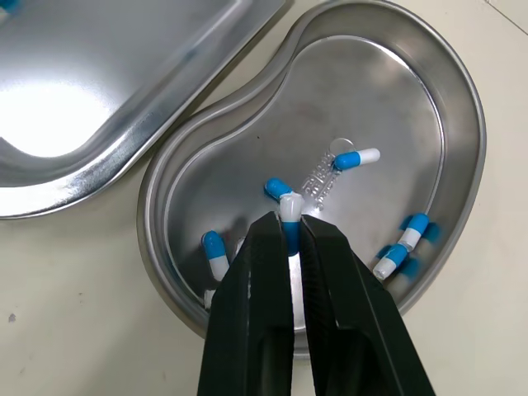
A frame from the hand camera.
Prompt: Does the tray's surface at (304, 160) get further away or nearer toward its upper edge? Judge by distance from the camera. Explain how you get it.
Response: Normal (right, down, forward): [0.28, -0.17, -0.95]
Result: further away

